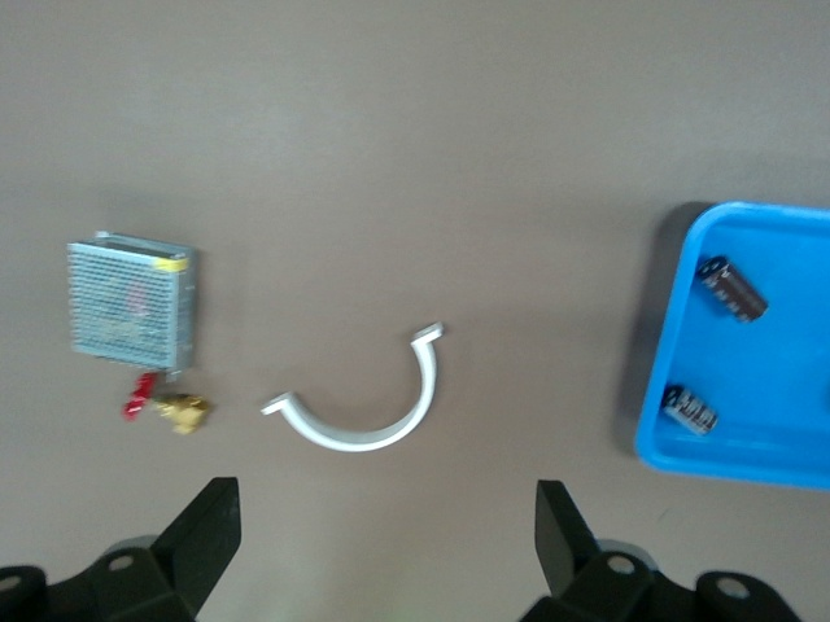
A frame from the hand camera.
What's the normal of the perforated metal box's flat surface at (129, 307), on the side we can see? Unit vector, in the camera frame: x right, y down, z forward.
x=-0.08, y=0.30, z=-0.95
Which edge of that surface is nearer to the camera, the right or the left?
Right.
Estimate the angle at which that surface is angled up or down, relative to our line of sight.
Down by 20 deg.
